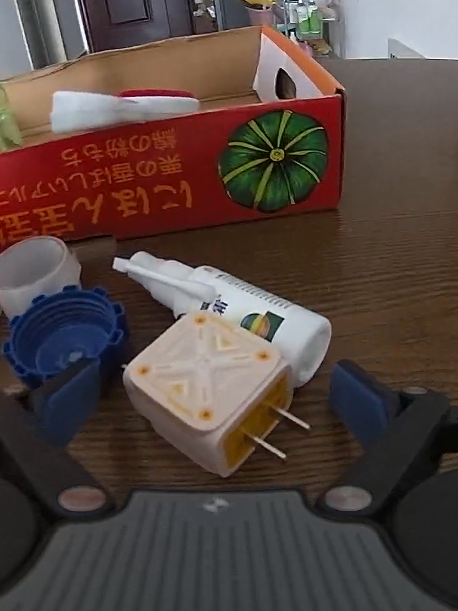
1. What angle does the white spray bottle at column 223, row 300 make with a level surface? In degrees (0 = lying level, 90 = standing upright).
2°.
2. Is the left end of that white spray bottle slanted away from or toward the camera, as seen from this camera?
Away from the camera.
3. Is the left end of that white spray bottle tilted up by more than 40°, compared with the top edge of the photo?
No.
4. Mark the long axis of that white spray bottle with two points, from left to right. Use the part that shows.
column 116, row 256 and column 331, row 342
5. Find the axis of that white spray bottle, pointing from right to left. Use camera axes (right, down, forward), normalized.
[-0.80, -0.32, 0.50]
